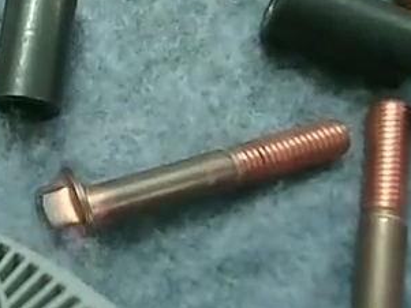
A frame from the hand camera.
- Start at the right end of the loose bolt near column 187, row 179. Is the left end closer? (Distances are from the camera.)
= Yep
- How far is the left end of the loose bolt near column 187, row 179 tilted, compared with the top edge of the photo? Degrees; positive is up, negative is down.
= -14
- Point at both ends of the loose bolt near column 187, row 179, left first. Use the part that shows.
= column 43, row 216 and column 350, row 138
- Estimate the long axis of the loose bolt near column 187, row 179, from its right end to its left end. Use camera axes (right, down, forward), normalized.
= (-0.88, 0.24, -0.42)
